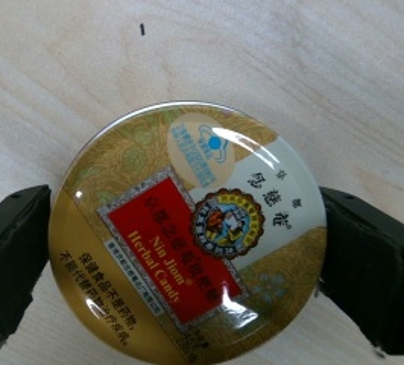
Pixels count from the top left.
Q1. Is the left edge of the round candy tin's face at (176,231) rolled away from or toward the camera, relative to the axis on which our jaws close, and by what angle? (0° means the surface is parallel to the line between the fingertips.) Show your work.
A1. Normal (right, down, forward): (0.15, 0.19, -0.97)
Line between the fingertips: (0.99, 0.01, 0.17)
Result: 1 degree away from the camera

